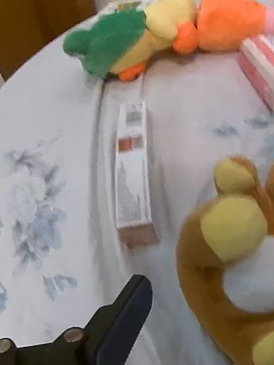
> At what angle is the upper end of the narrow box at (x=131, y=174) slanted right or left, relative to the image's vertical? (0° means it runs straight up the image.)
1 degree left.
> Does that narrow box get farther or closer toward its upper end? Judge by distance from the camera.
Farther.
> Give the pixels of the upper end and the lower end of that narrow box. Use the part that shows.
(x=132, y=101) and (x=135, y=247)
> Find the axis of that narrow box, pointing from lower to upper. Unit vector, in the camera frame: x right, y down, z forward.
x=-0.04, y=-0.84, z=0.54
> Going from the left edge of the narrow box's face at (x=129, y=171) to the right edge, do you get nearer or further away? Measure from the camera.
Nearer.
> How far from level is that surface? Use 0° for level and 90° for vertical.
1 degree.
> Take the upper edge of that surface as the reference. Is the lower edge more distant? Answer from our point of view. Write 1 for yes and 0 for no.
0
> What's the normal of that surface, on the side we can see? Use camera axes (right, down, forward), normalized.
x=-0.25, y=-0.52, z=-0.82
